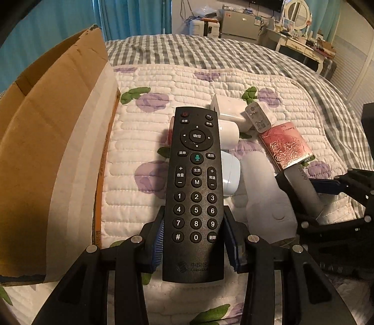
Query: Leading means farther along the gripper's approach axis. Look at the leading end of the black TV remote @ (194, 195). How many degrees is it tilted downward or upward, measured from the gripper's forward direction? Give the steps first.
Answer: Ends: upper (196, 106); lower (191, 284)
Axis, lower to upper (right, down, forward): x=0.04, y=-0.89, z=0.46
Fingers: x=0.03, y=-0.21, z=0.98
Result: 50 deg up
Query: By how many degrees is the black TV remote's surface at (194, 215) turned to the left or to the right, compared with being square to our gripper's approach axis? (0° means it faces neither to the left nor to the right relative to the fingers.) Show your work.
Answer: Normal (right, down, forward): x=0.09, y=-0.46, z=-0.88
Fingers: x=0.03, y=-0.21, z=0.98
Result: 9 deg right
